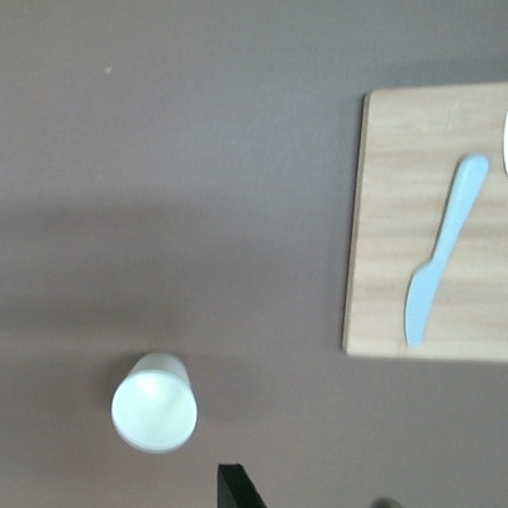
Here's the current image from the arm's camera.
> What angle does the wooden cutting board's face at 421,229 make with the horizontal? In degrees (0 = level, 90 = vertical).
0°
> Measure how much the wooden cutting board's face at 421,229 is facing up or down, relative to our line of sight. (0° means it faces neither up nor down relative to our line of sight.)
down by 7°
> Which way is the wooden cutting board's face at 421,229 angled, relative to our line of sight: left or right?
right
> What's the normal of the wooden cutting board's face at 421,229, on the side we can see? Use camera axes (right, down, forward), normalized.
(0.11, 0.15, -0.98)
